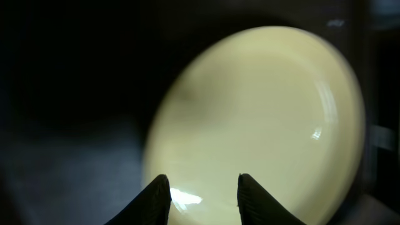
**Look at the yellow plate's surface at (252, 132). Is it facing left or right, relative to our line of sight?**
right

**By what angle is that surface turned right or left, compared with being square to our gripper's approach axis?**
right by 20°

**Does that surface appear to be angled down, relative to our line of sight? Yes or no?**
yes

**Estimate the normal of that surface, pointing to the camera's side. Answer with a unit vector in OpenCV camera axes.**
[0.32, 0.18, -0.93]

